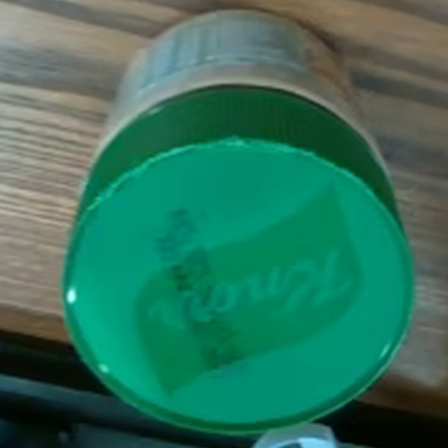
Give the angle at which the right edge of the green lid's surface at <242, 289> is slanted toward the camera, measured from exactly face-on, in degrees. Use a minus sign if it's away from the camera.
0
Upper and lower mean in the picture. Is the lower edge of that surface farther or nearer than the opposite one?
farther
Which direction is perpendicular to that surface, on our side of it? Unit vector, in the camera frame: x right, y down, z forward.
(-0.01, 0.50, -0.87)
